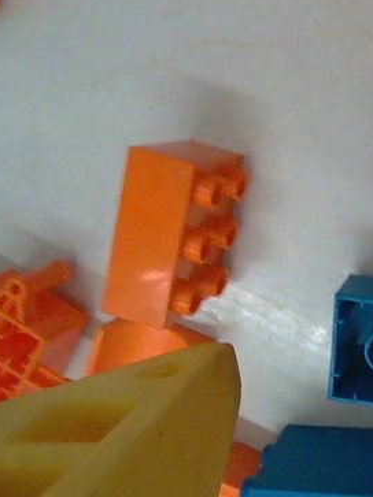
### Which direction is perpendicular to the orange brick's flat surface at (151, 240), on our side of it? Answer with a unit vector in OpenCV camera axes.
x=-0.50, y=0.22, z=-0.84

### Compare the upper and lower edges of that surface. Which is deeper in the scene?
The lower edge.

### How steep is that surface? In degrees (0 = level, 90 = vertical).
2°.

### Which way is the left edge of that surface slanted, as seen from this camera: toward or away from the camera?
Away from the camera.

